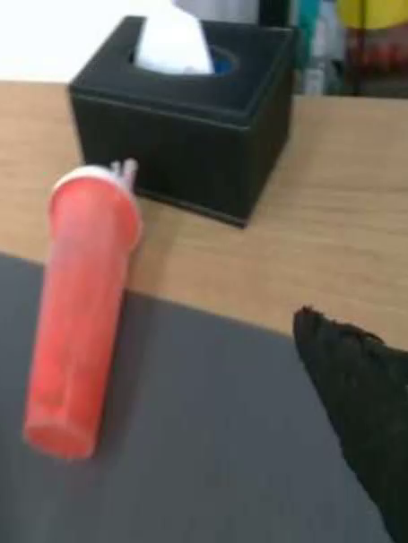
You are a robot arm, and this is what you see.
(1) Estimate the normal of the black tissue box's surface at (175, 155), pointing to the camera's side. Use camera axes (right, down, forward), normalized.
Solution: [-0.39, 0.68, -0.62]
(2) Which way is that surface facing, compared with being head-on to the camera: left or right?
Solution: left
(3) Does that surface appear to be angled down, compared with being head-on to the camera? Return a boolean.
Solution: true
